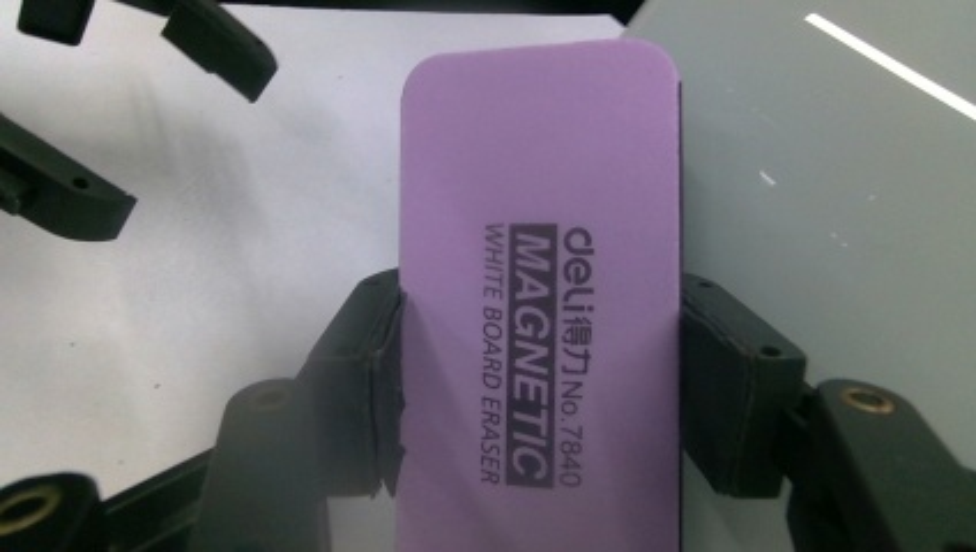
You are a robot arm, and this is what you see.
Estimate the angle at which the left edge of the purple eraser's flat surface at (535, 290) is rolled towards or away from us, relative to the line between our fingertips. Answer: 11 deg away
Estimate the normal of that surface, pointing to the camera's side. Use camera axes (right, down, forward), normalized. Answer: x=-0.18, y=-0.04, z=-0.98
